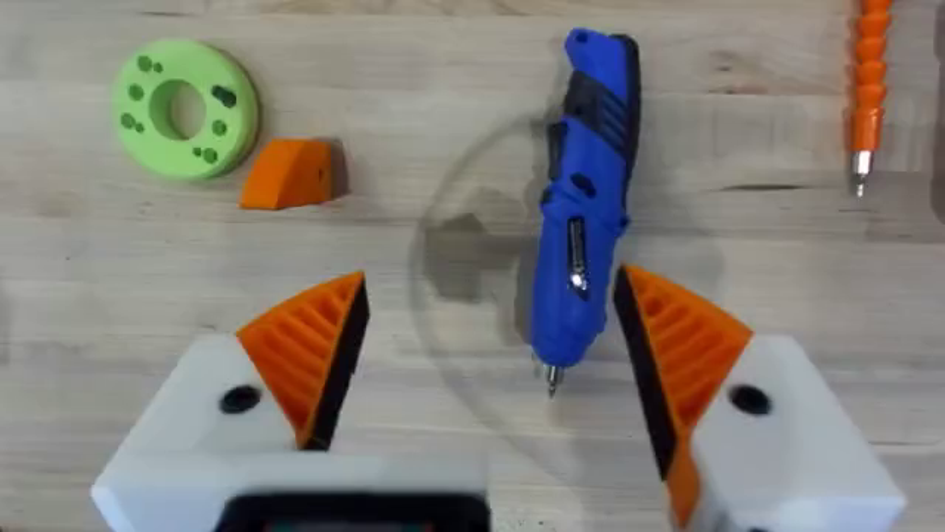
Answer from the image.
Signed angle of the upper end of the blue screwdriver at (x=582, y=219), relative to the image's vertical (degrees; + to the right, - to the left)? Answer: 10
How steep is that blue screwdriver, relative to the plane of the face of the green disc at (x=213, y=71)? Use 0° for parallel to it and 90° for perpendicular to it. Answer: 3°
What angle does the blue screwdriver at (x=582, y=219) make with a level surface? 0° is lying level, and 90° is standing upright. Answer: 3°
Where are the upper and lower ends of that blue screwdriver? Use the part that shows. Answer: (x=615, y=31) and (x=551, y=395)
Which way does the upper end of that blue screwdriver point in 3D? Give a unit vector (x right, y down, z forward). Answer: [0.15, -0.98, -0.12]
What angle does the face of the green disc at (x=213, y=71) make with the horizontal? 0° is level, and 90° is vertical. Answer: 0°
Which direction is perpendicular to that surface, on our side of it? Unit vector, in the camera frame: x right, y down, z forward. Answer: [-0.06, 0.17, -0.98]
